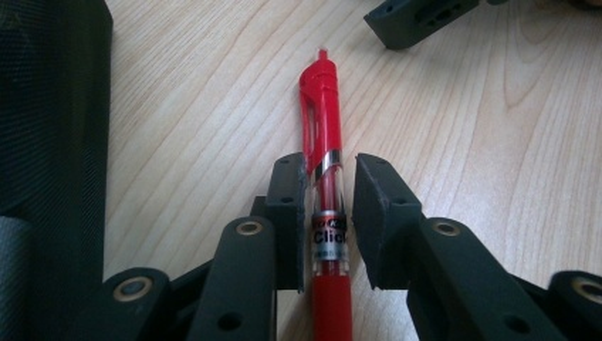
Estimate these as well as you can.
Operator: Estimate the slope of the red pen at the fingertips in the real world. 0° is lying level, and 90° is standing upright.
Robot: 2°.
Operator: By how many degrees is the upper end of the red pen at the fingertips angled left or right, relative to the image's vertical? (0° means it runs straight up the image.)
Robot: Left by 5°.
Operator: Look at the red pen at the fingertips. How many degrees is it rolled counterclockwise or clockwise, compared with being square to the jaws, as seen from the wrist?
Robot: Counterclockwise by 3°.
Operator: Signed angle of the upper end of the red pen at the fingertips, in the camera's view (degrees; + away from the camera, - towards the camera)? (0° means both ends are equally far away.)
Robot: 24
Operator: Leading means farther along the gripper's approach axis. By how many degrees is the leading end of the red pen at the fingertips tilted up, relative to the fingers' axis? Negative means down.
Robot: 49
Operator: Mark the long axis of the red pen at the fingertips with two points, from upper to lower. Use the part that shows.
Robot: 314,51 and 337,340
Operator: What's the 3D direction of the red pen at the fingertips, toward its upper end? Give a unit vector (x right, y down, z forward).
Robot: x=-0.04, y=-0.91, z=0.41
